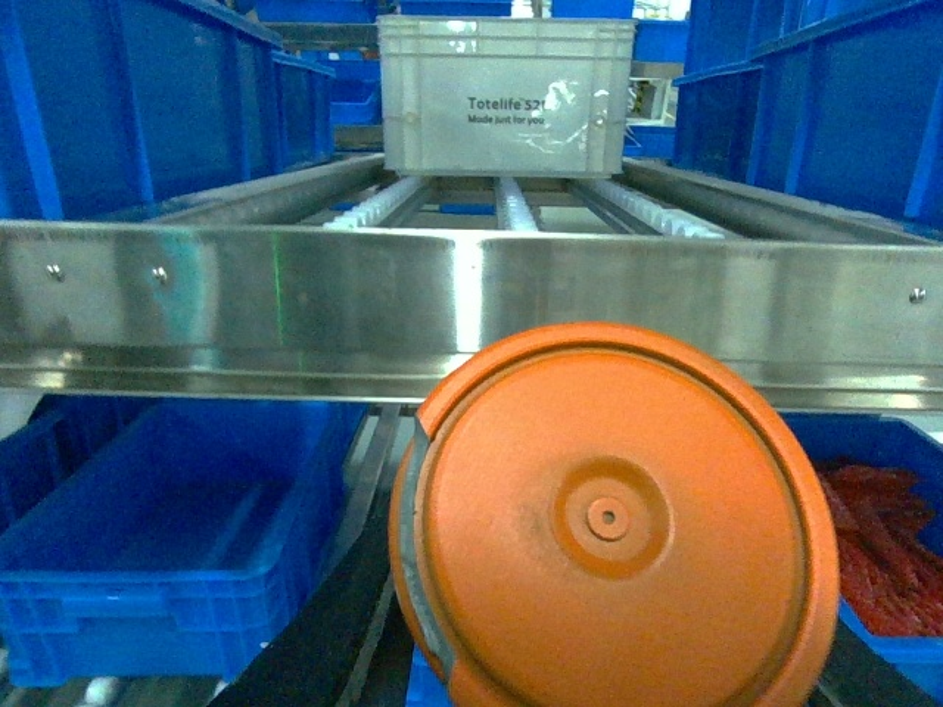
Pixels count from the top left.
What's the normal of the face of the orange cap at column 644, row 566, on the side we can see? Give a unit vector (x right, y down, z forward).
[-0.02, -0.14, -0.99]
